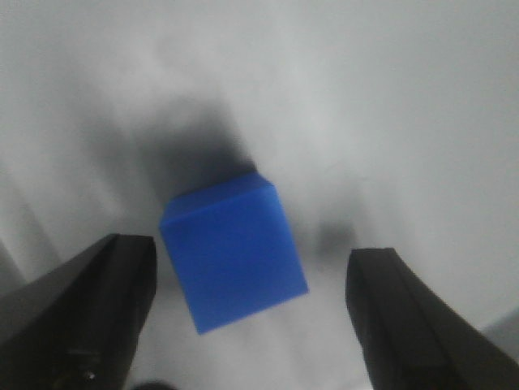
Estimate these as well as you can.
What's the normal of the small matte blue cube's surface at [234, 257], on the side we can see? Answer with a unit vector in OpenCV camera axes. (0.16, 0.12, -0.98)
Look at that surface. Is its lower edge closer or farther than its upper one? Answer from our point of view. farther
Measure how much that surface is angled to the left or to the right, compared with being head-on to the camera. 6° right
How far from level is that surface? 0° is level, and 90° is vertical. 4°
